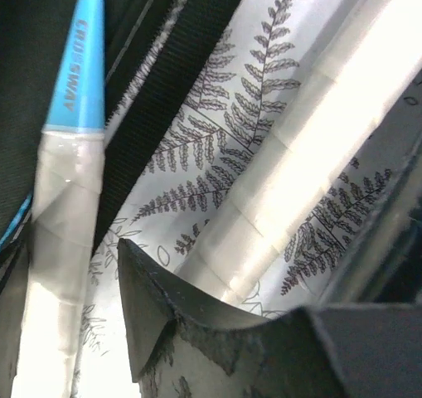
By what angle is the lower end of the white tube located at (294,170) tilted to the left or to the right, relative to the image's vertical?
left by 36°
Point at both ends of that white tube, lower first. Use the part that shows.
(204,294) and (418,0)
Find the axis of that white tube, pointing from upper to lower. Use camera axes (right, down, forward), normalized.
x=-0.52, y=0.84, z=0.11
